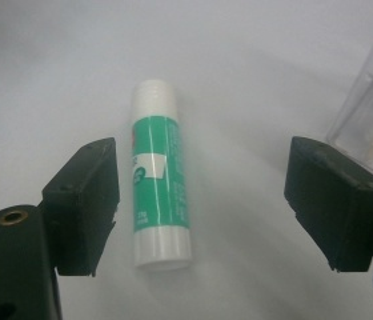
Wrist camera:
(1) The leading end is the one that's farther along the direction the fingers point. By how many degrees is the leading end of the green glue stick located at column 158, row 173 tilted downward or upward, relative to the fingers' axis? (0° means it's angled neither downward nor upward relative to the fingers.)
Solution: up by 43°
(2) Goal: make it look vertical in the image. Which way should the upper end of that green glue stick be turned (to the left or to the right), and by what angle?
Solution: turn it right by 3°
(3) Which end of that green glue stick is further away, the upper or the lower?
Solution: upper
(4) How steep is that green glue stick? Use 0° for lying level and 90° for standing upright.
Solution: 0°
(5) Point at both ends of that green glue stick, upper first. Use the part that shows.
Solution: column 153, row 80 and column 163, row 269
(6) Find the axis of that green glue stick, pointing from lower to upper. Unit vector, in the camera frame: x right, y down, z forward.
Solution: [-0.09, -0.87, 0.49]
